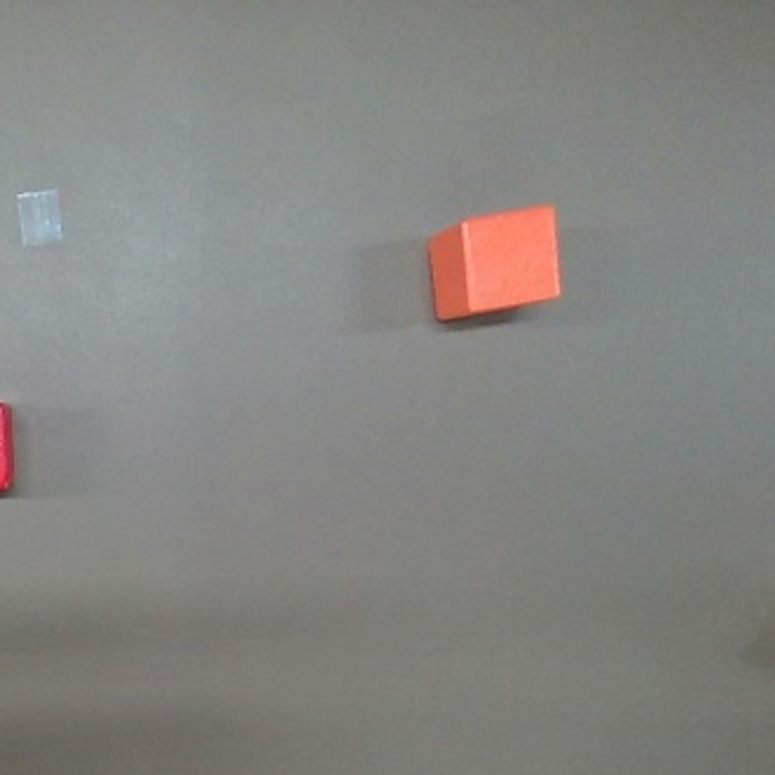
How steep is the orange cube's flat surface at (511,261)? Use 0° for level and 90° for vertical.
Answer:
2 degrees.
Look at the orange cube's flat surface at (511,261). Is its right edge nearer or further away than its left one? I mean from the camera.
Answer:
Further away.
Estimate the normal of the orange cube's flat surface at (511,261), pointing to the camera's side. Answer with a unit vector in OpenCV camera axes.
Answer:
[0.28, -0.03, -0.96]
